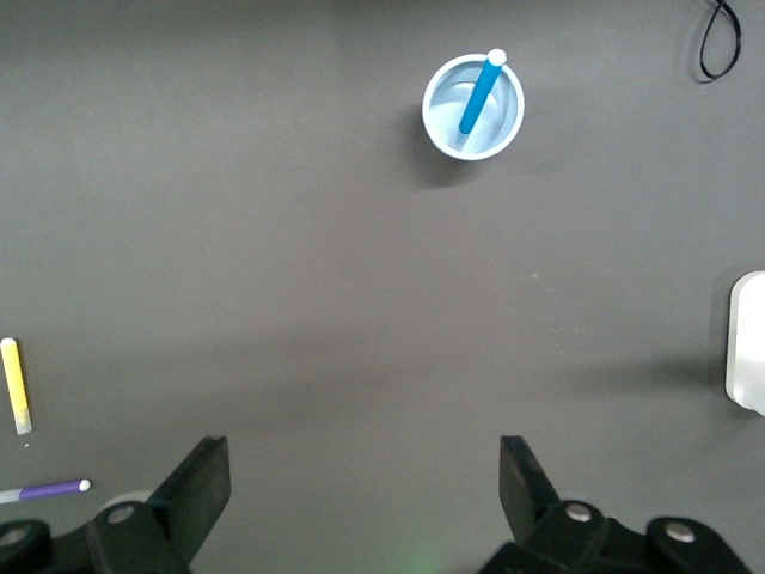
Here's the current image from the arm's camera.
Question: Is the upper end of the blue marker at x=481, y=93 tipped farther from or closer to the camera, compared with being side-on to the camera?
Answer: closer

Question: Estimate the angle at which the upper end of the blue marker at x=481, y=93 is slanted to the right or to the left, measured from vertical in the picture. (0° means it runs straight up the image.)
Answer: right by 24°

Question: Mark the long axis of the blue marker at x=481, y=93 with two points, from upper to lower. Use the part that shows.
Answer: x=500, y=49 and x=463, y=133

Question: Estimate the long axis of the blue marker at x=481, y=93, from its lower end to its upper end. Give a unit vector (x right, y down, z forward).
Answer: (0.10, -0.28, -0.95)

